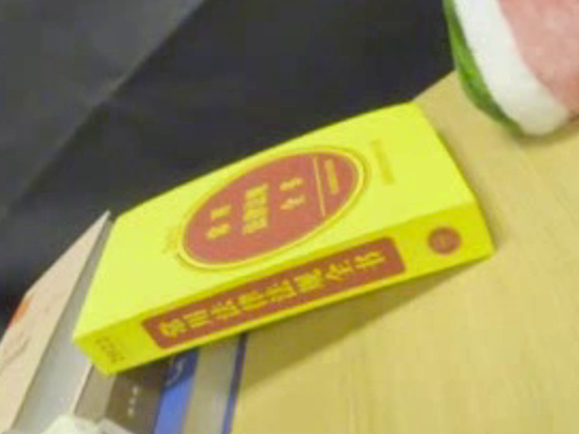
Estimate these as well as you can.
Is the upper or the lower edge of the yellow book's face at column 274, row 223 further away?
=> the upper edge
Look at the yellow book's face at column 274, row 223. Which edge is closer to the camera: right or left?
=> the right edge
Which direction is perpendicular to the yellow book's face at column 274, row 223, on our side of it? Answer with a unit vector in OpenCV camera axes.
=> (-0.45, -0.76, -0.47)
